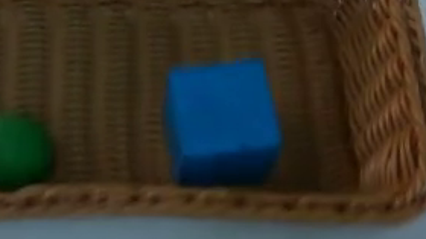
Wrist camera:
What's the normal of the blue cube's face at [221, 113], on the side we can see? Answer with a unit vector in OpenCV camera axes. x=0.12, y=-0.45, z=-0.89
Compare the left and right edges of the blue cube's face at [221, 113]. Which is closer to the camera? the left edge
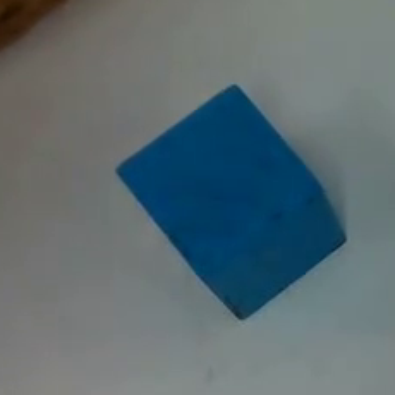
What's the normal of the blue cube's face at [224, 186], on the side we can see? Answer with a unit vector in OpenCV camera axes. x=-0.28, y=-0.37, z=-0.89
